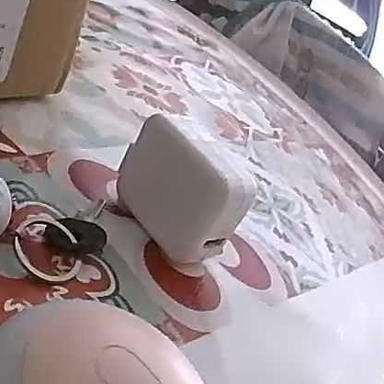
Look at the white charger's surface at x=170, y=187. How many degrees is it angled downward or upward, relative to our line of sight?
down by 7 degrees
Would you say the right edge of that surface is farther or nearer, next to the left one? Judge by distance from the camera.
nearer
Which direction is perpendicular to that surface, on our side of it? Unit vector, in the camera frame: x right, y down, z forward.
x=-0.56, y=0.09, z=-0.82
